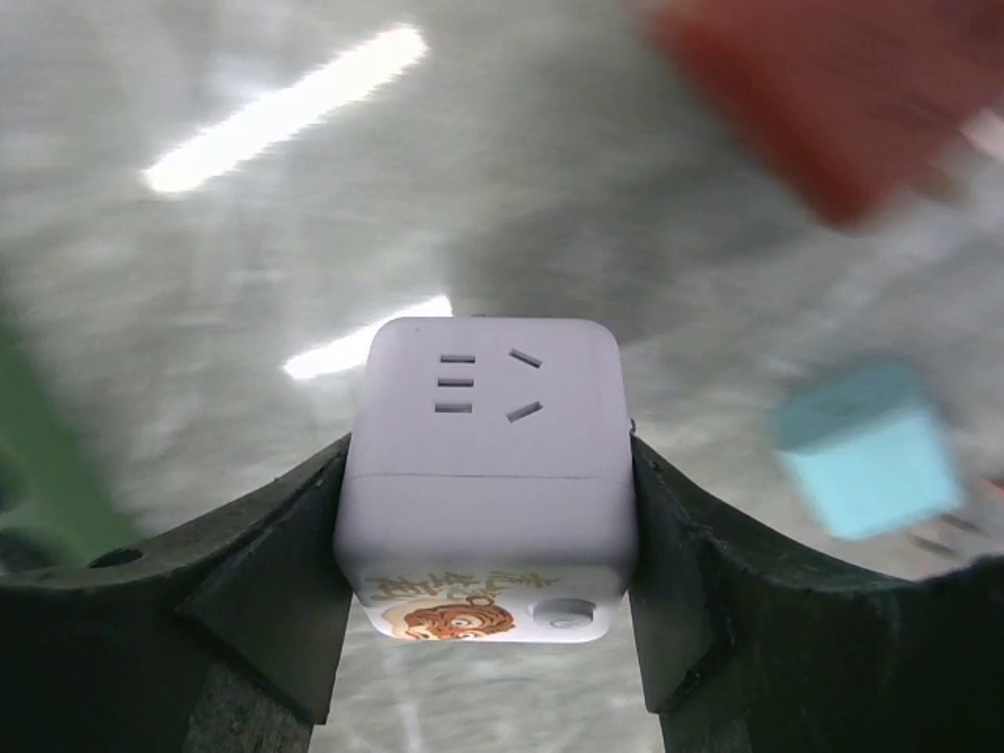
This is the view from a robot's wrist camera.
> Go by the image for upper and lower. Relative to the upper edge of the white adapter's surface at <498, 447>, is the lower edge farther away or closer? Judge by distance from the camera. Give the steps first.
Normal (right, down, forward): x=-0.01, y=-0.63, z=-0.78
Result: Closer.
